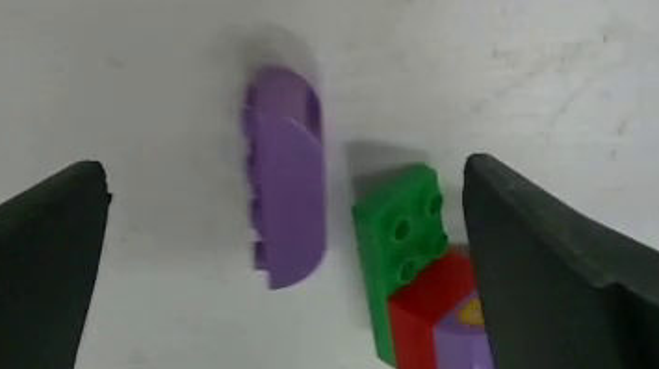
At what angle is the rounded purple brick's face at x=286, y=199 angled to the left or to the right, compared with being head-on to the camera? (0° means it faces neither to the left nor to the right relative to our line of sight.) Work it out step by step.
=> Normal (right, down, forward): (0.13, 0.53, -0.84)
Result: to the right by 5 degrees
